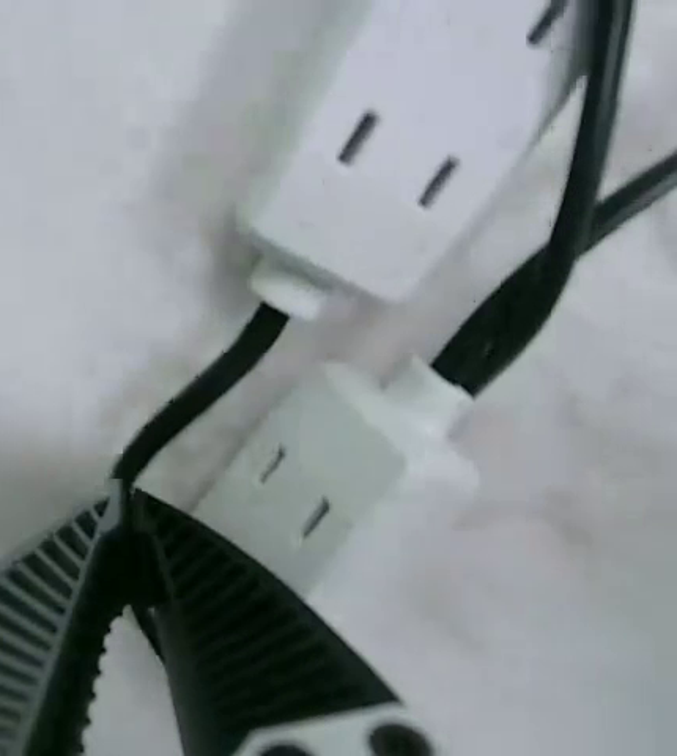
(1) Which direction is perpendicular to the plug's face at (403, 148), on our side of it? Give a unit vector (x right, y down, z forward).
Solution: (0.25, 0.52, -0.81)
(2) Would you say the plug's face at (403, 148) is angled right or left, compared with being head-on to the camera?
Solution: Right
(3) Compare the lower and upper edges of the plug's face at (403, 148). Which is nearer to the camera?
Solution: Upper
